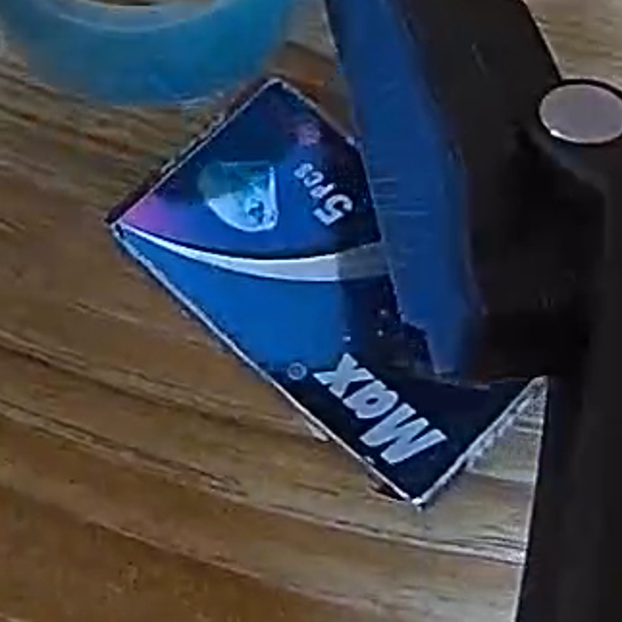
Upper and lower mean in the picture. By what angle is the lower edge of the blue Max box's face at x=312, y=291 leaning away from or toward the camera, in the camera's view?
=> 7° toward the camera.
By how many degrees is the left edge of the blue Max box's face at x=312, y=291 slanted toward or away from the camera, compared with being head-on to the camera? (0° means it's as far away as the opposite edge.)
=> 1° toward the camera.
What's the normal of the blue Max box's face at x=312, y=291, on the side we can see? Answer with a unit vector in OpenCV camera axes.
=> (0.01, -0.11, -0.99)
